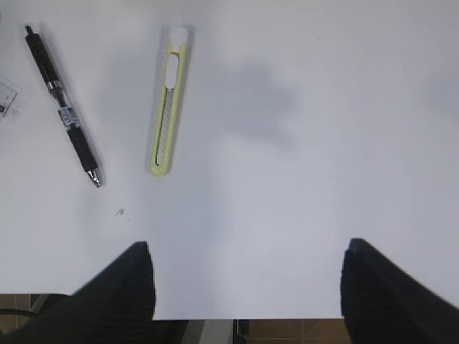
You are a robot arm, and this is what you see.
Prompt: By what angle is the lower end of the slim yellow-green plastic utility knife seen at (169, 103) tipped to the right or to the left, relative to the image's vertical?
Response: 7 degrees left

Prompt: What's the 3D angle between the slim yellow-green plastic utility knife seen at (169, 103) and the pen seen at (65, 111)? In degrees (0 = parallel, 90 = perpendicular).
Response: 31 degrees

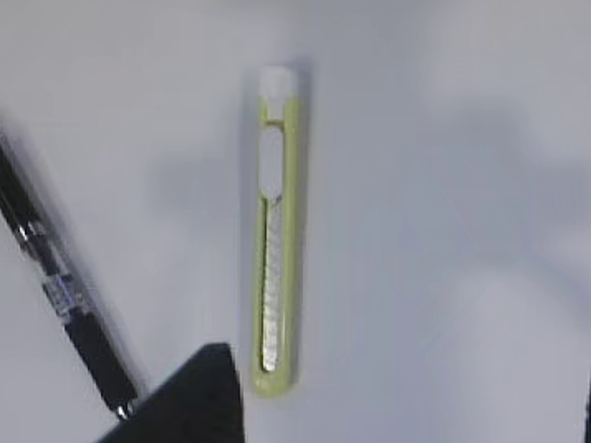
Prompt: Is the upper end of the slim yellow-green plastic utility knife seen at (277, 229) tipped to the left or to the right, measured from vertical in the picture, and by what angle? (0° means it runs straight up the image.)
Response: 1 degree right

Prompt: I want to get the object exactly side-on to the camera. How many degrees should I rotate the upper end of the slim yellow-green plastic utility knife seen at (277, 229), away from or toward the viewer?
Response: turn it 1 degree away from the viewer

